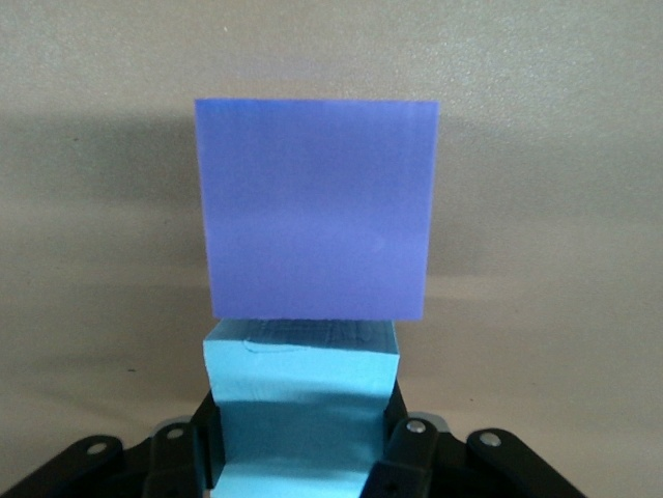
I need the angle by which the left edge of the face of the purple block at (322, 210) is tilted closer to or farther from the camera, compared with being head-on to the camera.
farther by 1°
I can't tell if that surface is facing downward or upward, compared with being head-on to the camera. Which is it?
down
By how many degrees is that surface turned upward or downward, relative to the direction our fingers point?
down by 15°
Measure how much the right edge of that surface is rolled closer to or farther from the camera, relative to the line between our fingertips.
0°
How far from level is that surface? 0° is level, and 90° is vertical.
3°
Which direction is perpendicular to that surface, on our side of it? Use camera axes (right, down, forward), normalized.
(0.01, 0.36, -0.93)
